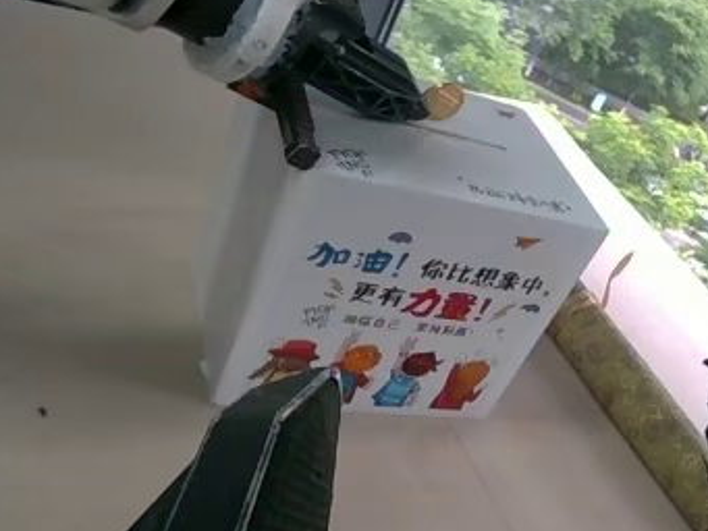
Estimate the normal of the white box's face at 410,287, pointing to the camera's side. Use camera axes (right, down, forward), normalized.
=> (0.24, 0.54, -0.81)
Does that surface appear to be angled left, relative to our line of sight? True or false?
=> False.
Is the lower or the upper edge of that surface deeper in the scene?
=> Lower.
